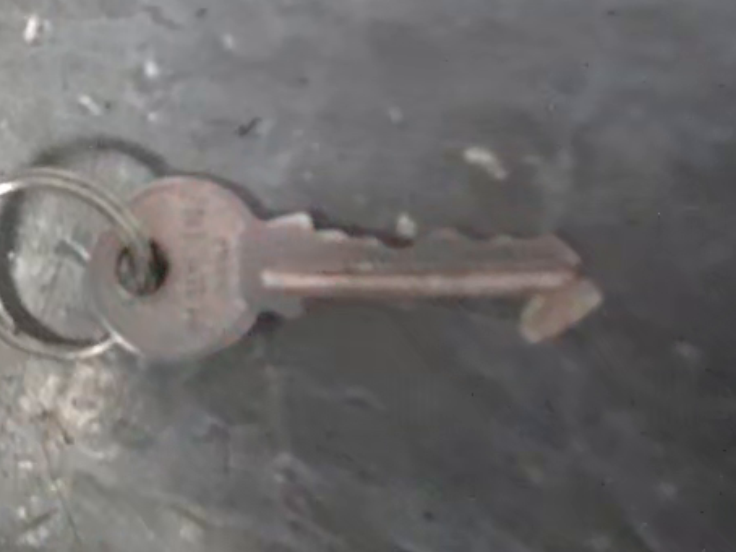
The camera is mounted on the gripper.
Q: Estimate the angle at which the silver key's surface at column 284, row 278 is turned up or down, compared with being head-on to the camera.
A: Down by 12 degrees
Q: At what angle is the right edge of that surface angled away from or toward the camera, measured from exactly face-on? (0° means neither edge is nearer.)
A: Toward by 10 degrees
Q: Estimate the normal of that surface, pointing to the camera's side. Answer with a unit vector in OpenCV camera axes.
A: [-0.10, 0.21, -0.97]
